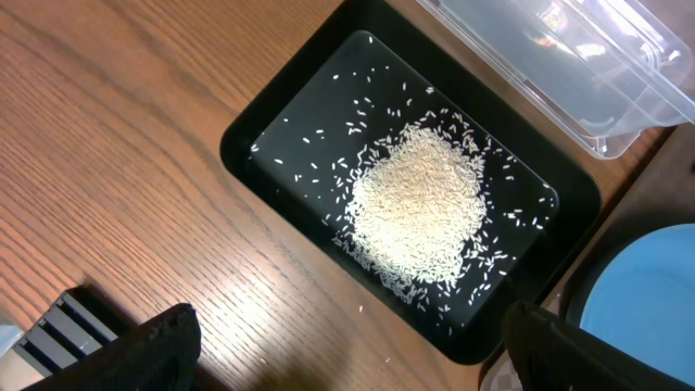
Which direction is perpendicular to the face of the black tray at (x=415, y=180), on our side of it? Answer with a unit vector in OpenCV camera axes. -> [0.04, -0.07, -1.00]
